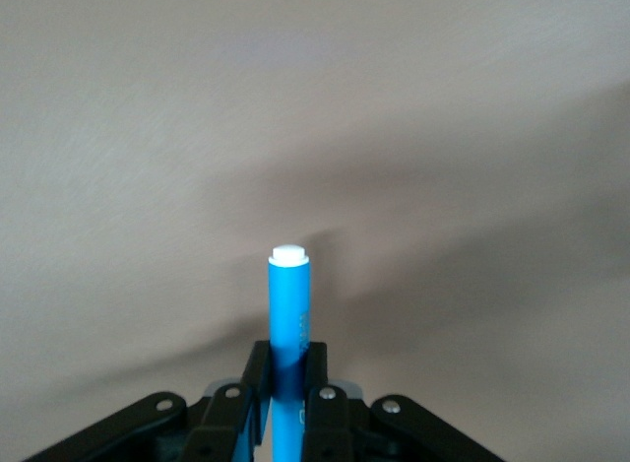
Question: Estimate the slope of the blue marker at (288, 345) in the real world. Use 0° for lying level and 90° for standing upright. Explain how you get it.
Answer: Ends: upper (290, 245); lower (287, 461)
Axis, lower to upper (right, down, forward): [0.03, -0.98, -0.21]
Up: [0.03, 0.18, -0.98]
Result: 2 degrees

